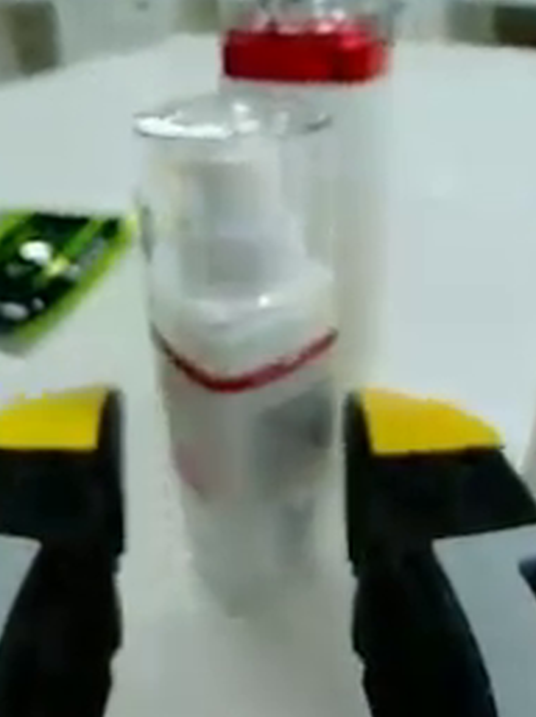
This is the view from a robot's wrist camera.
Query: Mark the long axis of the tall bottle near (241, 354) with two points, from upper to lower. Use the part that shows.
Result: (233, 95) and (249, 609)
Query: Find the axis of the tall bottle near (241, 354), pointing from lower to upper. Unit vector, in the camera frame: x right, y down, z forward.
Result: [-0.01, -0.84, -0.54]
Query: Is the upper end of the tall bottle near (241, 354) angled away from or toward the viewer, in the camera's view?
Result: toward
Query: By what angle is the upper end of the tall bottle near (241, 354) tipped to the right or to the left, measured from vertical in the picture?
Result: left by 2 deg
